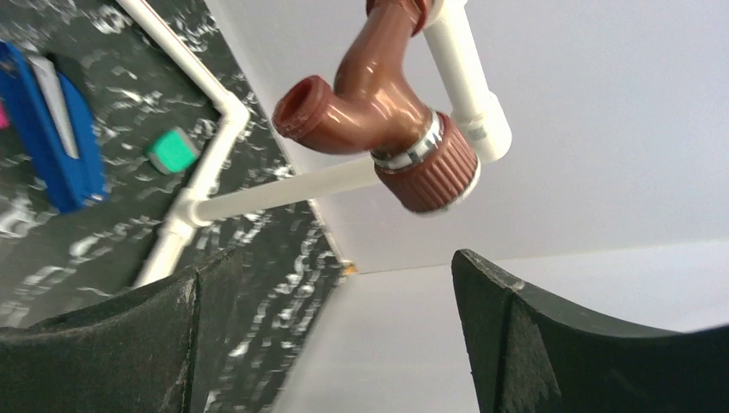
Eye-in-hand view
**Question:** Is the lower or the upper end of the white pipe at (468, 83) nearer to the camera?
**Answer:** Upper

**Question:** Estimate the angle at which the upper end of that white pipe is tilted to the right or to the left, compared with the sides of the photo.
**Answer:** Left by 21°

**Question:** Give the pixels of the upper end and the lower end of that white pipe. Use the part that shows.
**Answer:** (435, 0) and (497, 159)

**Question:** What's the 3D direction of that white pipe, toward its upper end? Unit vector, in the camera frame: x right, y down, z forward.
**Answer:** x=-0.49, y=-0.57, z=-0.66

